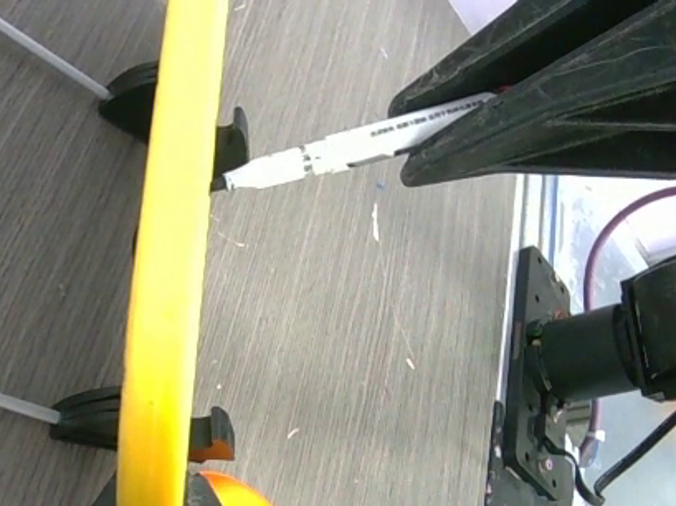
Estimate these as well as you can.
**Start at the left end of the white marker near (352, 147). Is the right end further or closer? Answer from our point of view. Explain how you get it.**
Ends: right (494, 104); left (224, 185)
Axis, left to right (right, down, forward): x=0.96, y=-0.25, z=0.14
Result: Further.

